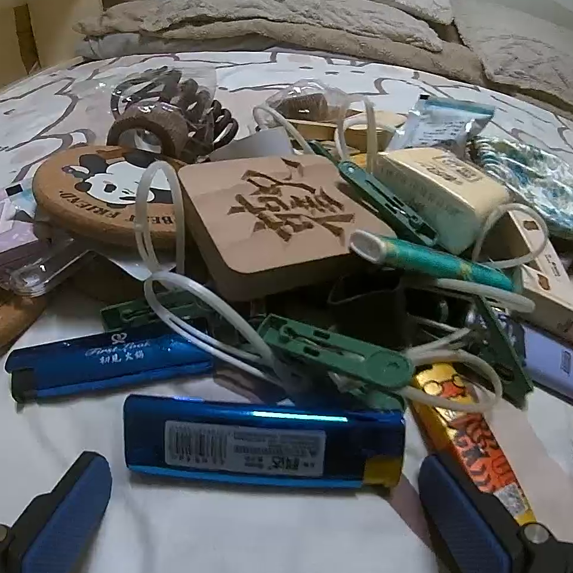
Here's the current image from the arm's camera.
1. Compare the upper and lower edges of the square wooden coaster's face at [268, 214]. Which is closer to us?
lower
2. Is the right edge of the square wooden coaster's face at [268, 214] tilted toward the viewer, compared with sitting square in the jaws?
no
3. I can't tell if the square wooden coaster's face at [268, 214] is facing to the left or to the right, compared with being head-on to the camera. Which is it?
right
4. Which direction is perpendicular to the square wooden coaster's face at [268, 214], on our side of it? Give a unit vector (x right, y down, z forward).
[0.25, -0.63, -0.74]
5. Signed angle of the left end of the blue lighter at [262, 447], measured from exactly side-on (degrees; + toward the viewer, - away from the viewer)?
1
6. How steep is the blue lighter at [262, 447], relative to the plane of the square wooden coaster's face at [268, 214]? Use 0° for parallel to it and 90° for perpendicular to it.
10°
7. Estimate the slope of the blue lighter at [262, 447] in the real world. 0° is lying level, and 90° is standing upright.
1°
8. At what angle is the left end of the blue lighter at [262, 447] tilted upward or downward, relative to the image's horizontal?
4° up
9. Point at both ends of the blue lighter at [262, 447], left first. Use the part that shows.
[121, 432] and [403, 452]
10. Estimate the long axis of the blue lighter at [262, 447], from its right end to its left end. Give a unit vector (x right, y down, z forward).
[-1.00, -0.07, -0.04]
